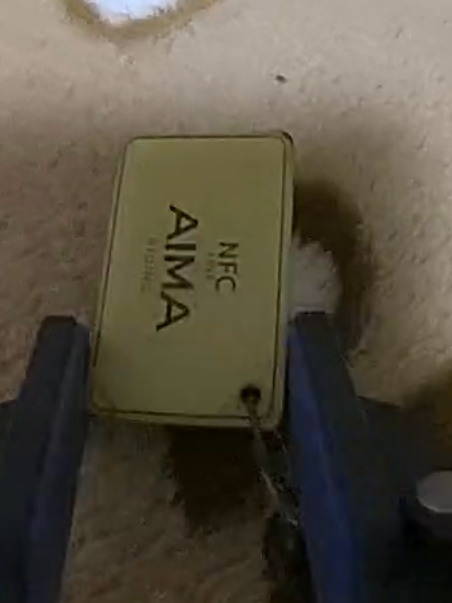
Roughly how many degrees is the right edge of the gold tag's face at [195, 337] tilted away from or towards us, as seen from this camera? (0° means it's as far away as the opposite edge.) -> 13° towards
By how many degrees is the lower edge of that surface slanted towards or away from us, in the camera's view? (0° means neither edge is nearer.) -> 20° towards
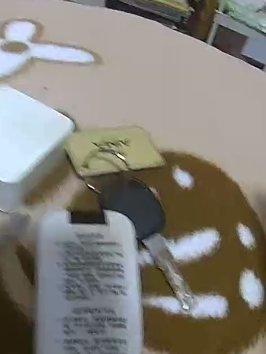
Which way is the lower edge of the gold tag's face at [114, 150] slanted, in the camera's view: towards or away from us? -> towards
